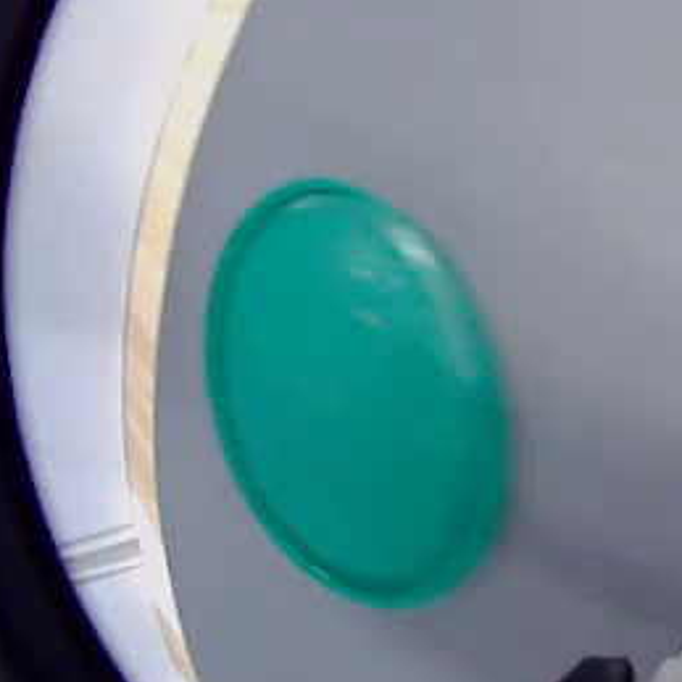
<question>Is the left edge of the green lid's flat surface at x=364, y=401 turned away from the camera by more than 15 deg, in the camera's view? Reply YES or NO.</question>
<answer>YES</answer>
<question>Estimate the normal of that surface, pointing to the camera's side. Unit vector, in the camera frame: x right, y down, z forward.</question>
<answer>[-0.63, 0.05, -0.78]</answer>
